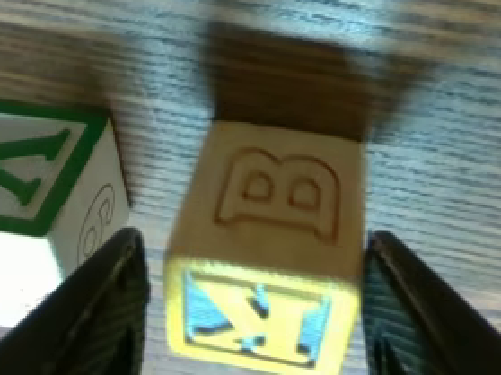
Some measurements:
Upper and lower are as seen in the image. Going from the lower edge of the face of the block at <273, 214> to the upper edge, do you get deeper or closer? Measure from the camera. deeper
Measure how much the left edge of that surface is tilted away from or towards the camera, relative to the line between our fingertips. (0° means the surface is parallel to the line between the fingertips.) 2° towards
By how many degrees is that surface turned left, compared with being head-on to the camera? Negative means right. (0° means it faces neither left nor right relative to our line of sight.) -4
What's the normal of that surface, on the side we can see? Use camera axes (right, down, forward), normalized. [0.03, -0.68, -0.73]
